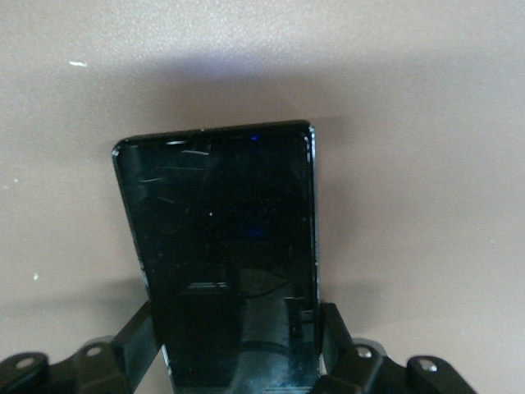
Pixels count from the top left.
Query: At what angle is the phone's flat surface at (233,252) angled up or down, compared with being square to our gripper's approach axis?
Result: 12 deg down
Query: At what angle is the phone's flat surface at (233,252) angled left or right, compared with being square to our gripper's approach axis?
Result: 1 deg left
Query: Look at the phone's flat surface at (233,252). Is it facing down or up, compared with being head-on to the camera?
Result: down
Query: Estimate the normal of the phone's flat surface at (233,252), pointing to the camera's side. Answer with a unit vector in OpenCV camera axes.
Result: (-0.02, 0.32, -0.95)
